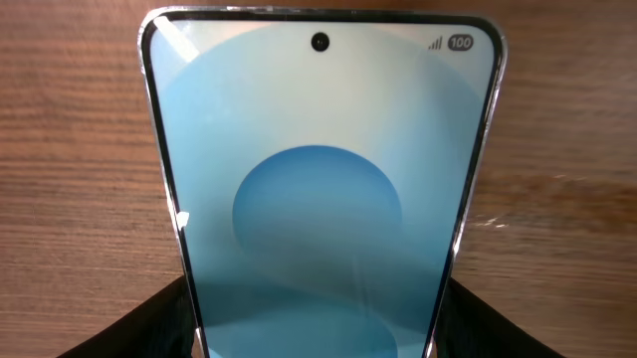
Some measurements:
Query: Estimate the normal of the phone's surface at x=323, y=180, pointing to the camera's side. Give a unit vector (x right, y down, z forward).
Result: x=0.01, y=0.38, z=-0.93
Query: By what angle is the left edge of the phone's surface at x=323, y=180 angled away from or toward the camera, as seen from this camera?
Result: 2° toward
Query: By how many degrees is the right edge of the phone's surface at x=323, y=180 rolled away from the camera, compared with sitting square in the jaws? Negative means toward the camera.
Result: 1
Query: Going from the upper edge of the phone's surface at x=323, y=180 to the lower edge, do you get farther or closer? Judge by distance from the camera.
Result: farther
